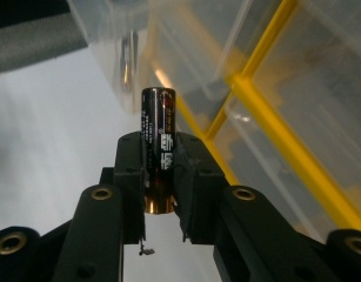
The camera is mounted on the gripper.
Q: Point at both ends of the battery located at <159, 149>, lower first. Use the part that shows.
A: <159, 213> and <159, 87>
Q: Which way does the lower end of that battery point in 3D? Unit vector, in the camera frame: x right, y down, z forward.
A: (-0.01, 1.00, 0.08)
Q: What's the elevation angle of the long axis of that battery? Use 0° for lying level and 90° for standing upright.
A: 31 deg
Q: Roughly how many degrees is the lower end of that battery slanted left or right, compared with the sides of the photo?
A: 0 deg
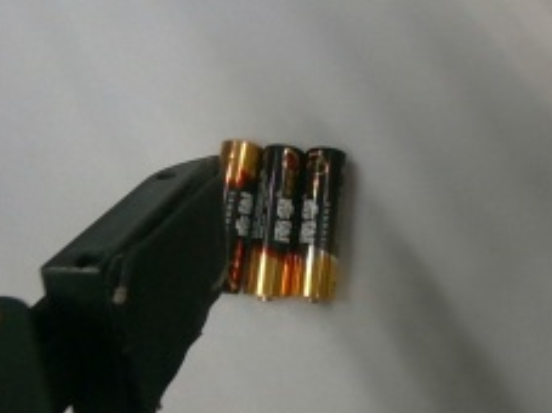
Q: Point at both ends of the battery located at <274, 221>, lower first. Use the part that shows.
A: <262, 299> and <286, 145>
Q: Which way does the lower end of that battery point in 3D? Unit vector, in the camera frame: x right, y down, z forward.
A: (-0.14, 0.98, -0.15)
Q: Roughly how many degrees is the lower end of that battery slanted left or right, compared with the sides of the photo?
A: left by 9 deg
